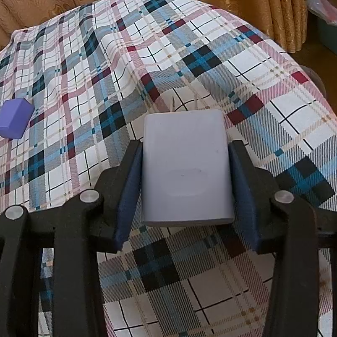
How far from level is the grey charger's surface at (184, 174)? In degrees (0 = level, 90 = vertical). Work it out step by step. Normal (right, down, forward): (-0.15, -0.24, -0.96)
Up: (-0.39, -0.36, -0.85)
Result: 16 degrees.
